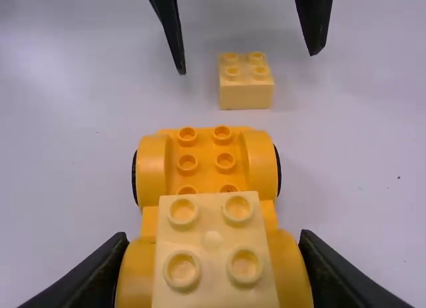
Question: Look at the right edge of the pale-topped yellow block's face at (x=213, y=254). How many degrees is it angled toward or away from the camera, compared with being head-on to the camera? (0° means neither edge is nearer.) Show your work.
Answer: Normal (right, down, forward): [-0.01, -0.63, -0.77]
Result: 0°

